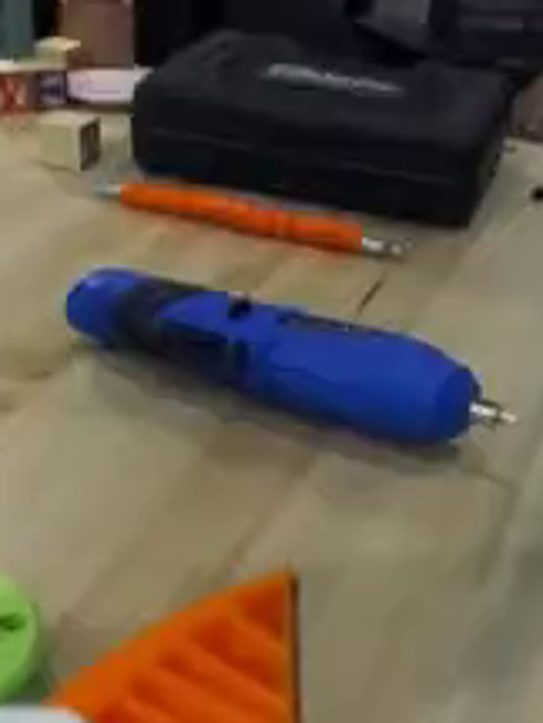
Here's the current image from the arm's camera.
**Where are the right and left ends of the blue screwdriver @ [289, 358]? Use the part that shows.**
[505, 425] and [68, 291]

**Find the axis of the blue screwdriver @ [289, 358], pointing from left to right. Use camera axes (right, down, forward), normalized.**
(0.86, 0.26, -0.43)

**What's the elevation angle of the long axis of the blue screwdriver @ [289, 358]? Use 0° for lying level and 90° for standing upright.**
1 degree.

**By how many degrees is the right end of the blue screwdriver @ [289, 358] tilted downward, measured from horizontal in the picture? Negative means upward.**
17

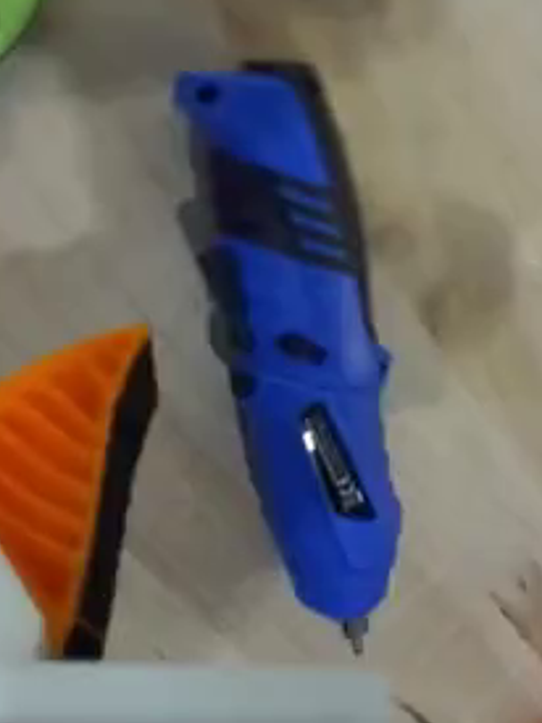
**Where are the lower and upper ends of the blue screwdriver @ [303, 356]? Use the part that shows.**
[355, 654] and [251, 63]

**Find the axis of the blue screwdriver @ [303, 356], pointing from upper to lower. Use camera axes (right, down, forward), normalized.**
(0.16, 0.83, 0.53)

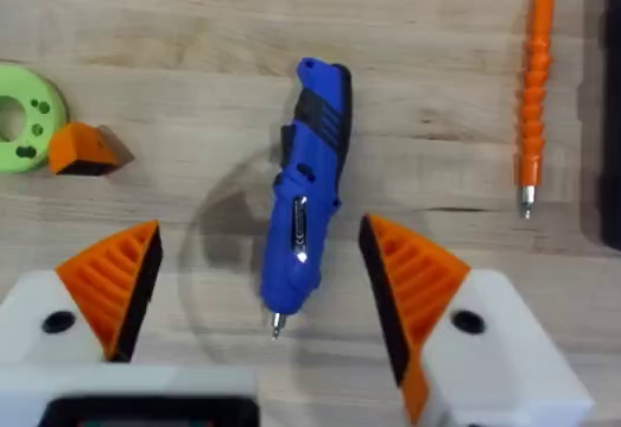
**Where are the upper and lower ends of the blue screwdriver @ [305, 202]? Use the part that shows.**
[332, 61] and [278, 339]

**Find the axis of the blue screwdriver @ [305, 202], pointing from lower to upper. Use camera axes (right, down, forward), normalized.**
(0.19, -0.98, -0.01)

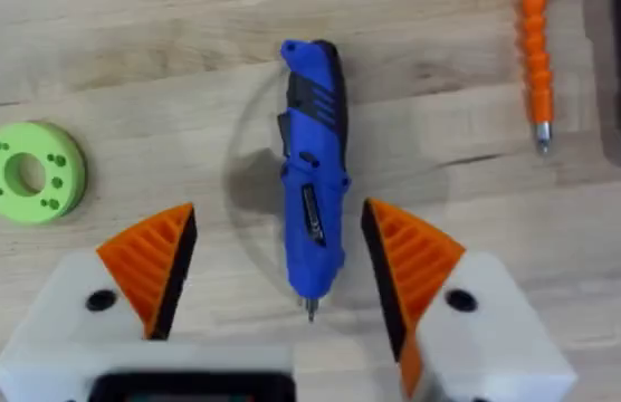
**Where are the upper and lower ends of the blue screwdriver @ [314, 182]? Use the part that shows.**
[316, 39] and [312, 321]

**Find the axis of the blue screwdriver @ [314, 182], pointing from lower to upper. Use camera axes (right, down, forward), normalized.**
(0.01, -0.99, -0.13)

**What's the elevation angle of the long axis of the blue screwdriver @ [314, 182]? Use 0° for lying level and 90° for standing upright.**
2 degrees.

